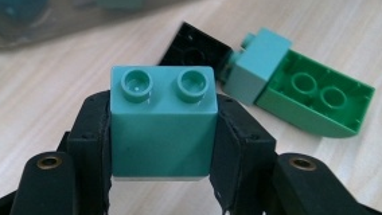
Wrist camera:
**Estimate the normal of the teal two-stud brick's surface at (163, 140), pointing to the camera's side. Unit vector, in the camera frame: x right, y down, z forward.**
x=0.18, y=0.36, z=-0.92

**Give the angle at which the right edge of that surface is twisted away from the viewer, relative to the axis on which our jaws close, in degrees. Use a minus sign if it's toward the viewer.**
0

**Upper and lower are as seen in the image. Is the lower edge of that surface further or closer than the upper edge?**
further

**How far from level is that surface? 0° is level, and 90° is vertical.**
47 degrees

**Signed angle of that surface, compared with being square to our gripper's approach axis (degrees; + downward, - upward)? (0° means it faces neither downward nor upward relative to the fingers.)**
3

